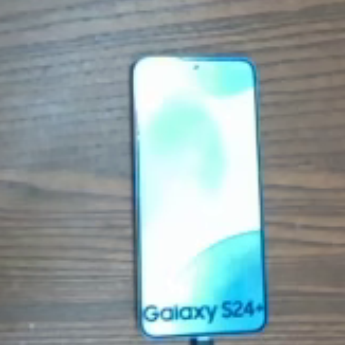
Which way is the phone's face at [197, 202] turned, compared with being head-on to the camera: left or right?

Right.

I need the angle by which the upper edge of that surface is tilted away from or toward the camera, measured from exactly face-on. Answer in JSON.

{"direction": "toward", "degrees": 5}

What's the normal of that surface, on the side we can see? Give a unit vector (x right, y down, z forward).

(0.25, 0.04, -0.97)

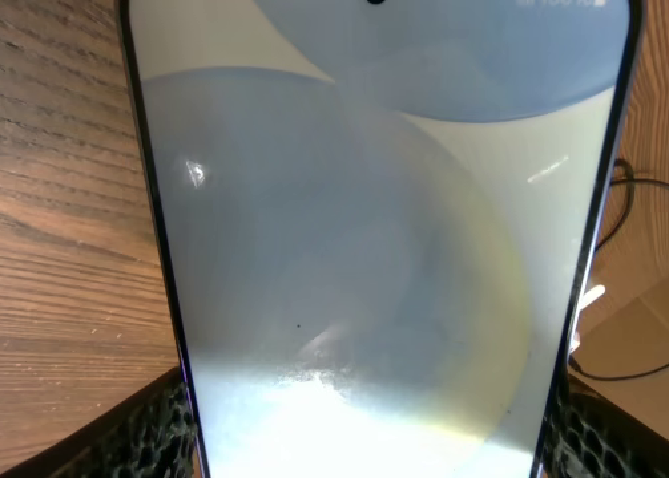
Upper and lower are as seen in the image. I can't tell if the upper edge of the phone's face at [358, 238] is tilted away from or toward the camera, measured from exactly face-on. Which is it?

Toward.

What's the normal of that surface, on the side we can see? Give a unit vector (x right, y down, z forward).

(-0.08, 0.37, -0.93)

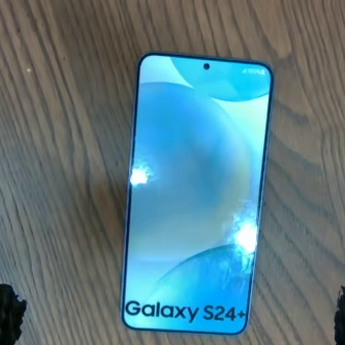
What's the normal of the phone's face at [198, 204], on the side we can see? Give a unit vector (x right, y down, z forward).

(0.00, 0.05, -1.00)

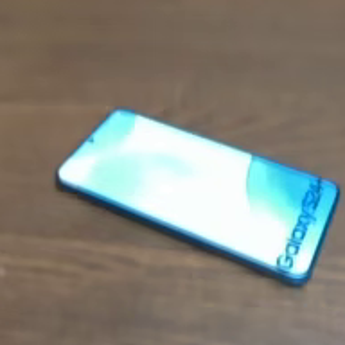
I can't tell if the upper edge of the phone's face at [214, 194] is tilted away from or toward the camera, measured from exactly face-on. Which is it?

Away.

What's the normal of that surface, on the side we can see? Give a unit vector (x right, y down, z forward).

(-0.02, -0.69, -0.73)

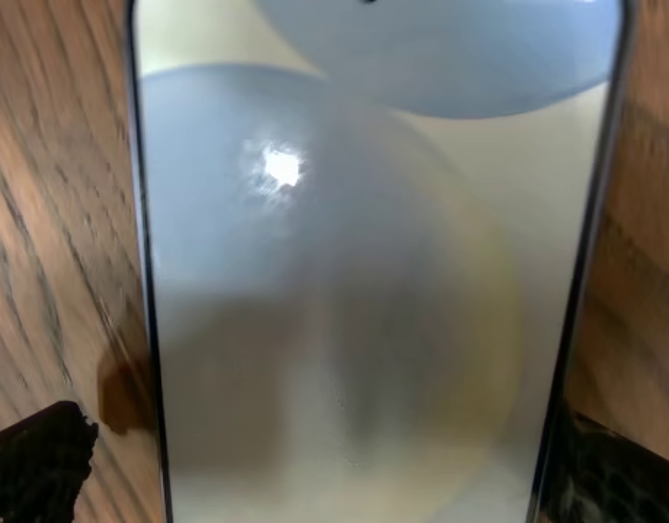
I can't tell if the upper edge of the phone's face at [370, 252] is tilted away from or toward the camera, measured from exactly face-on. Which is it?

Toward.

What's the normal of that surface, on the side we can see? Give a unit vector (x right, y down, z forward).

(-0.02, 0.25, -0.97)

